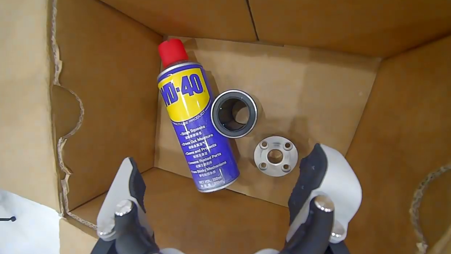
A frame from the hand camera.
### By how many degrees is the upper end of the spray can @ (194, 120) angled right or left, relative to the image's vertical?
left by 18°

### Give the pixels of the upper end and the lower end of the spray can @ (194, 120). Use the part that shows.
(169, 39) and (217, 190)

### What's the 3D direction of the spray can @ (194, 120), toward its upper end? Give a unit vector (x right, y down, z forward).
[-0.28, -0.96, -0.07]

